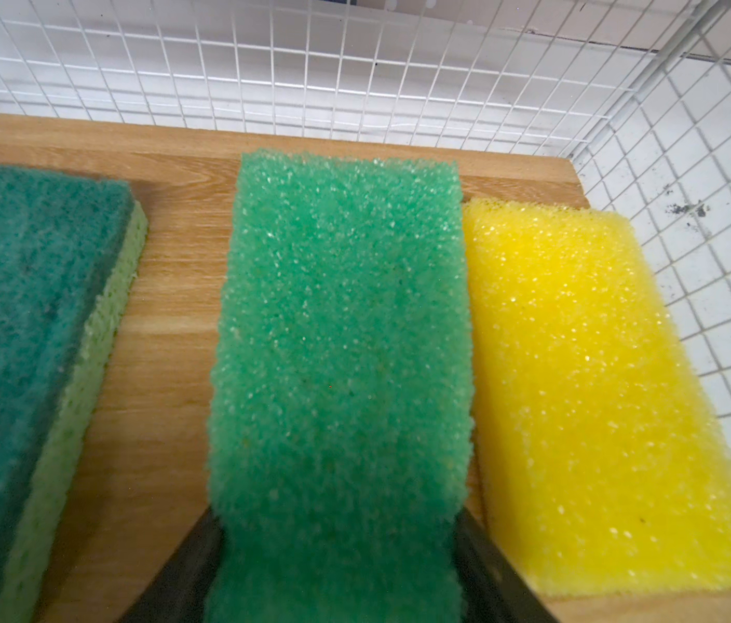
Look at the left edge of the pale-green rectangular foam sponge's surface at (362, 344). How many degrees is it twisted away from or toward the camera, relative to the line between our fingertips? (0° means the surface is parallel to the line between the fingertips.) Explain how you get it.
Normal (right, down, forward): [0.16, -0.33, -0.93]
Line between the fingertips: [0.99, 0.00, 0.10]
Result: toward the camera by 4°
